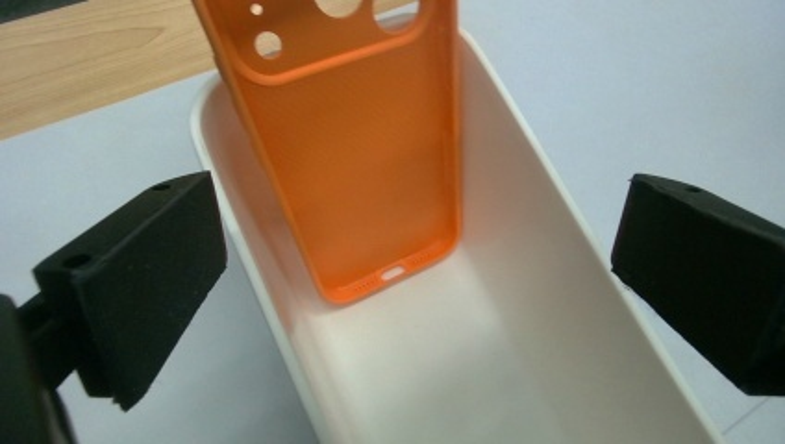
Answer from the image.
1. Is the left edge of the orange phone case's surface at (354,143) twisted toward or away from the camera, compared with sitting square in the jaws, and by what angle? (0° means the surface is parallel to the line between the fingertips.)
24 deg toward
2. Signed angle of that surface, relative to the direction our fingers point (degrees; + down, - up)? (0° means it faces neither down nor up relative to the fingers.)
23
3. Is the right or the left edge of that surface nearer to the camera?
Left
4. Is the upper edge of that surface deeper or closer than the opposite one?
Closer
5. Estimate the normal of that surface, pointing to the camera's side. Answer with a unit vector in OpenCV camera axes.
x=0.40, y=0.60, z=-0.69
